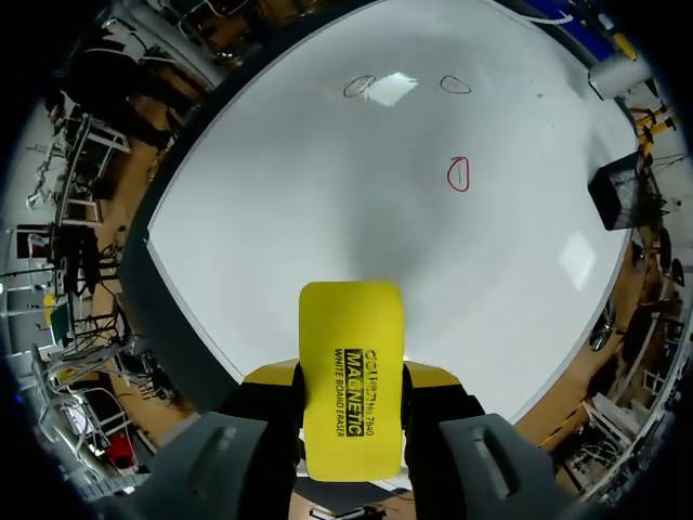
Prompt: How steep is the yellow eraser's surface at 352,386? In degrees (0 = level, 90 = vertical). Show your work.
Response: Normal (right, down, forward): x=0.00, y=-0.27, z=-0.96
Up: x=-0.19, y=0.00, z=-0.98
Result: 19 deg

